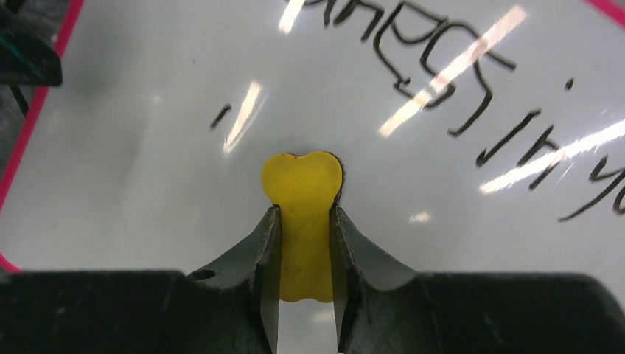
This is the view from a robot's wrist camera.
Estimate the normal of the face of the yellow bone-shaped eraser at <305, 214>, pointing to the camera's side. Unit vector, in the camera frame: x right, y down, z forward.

[-0.08, 0.09, -0.99]

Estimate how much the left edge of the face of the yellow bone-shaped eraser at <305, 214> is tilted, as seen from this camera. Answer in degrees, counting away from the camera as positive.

6

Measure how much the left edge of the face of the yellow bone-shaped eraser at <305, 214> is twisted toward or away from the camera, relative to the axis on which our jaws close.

5 degrees away.

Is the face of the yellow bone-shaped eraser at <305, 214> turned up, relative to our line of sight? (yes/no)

No.

